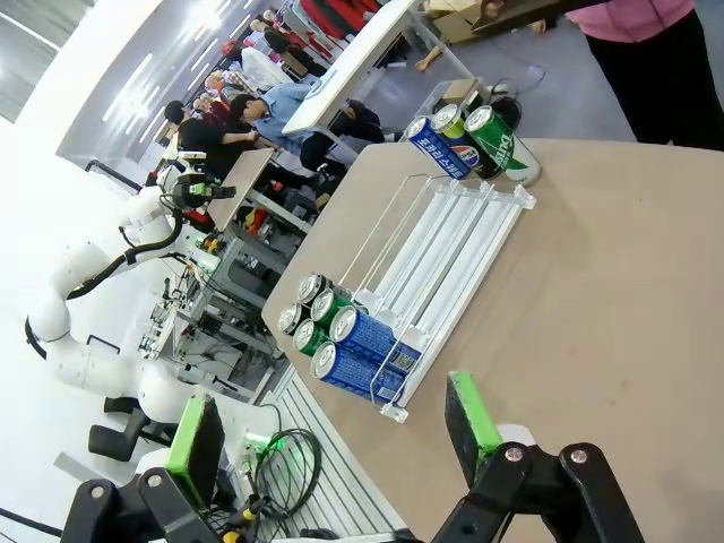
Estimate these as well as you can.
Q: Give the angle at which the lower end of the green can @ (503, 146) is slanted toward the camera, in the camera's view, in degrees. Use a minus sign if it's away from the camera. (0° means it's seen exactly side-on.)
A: -28
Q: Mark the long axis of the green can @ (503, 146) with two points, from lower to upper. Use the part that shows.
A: (533, 181) and (471, 113)
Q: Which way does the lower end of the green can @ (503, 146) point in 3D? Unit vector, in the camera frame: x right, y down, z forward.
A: [0.75, 0.52, 0.41]
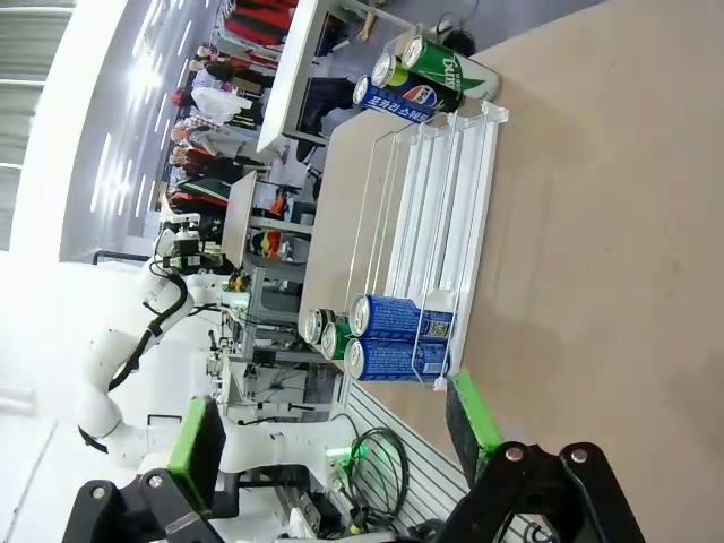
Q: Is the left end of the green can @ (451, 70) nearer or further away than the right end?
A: nearer
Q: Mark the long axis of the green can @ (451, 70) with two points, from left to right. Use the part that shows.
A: (404, 50) and (497, 91)
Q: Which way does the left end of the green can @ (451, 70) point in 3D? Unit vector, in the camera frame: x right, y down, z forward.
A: [-0.92, -0.18, -0.35]
